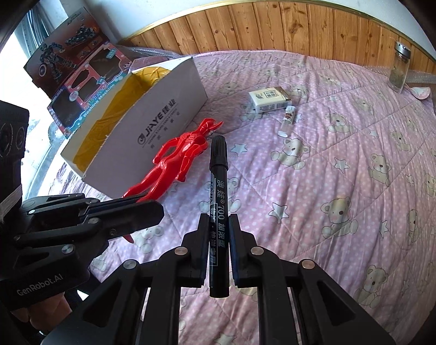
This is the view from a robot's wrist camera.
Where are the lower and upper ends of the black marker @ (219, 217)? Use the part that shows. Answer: (218, 298) and (219, 135)
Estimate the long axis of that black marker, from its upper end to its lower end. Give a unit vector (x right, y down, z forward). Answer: x=-0.01, y=0.85, z=-0.53
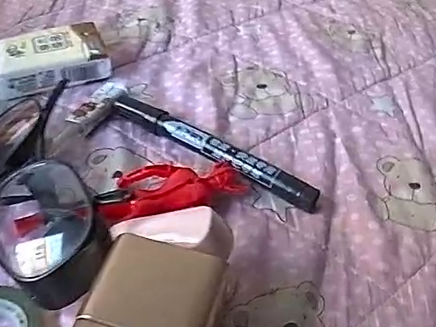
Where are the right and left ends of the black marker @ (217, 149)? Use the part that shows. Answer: (317, 204) and (113, 100)
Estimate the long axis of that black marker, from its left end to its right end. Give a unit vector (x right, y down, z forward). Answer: x=0.82, y=0.43, z=-0.38
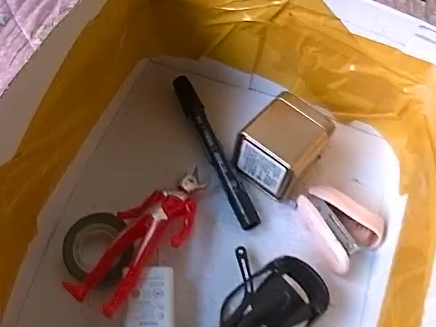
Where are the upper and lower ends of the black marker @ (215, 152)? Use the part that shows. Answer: (178, 76) and (253, 228)
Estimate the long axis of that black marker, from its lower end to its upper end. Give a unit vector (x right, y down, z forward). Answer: x=-0.40, y=-0.80, z=0.45
